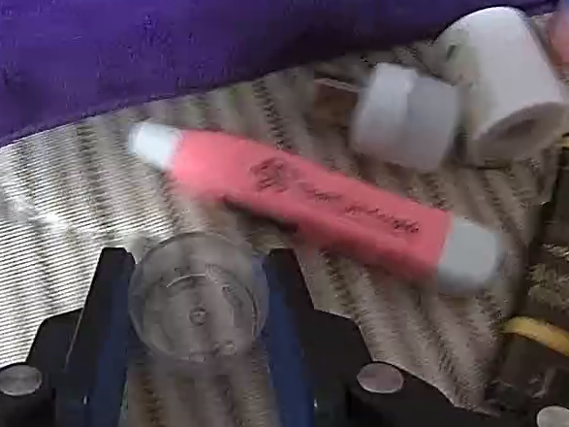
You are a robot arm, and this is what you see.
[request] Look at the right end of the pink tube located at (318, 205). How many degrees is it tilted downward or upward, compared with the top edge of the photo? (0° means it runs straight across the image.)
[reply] 20 degrees downward
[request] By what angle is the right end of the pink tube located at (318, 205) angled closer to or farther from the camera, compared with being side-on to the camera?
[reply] 0 degrees
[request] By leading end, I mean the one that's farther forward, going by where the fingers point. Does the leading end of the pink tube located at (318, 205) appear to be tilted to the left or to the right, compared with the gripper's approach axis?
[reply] to the left
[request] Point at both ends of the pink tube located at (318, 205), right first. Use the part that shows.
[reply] (505, 272) and (130, 133)
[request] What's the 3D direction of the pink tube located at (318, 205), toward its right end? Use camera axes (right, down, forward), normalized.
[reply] (0.93, 0.36, -0.05)
